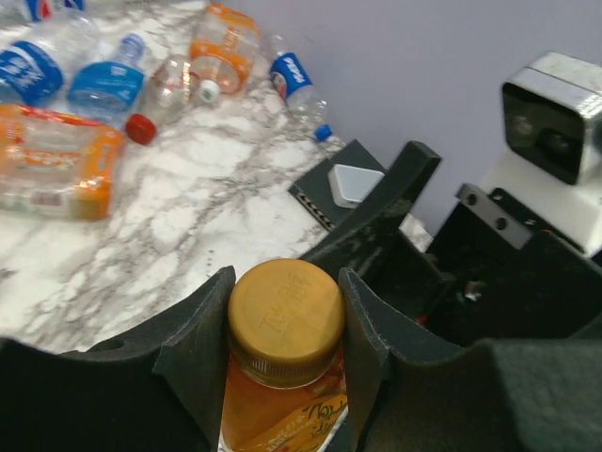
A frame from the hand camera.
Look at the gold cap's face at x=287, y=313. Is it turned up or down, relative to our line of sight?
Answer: up
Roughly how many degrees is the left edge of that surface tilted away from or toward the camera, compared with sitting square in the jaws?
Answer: toward by 7°
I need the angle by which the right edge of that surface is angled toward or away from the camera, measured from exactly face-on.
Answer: away by 5°
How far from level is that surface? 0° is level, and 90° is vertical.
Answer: 23°
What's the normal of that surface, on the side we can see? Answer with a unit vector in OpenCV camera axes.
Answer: x=0.11, y=-0.68, z=-0.73
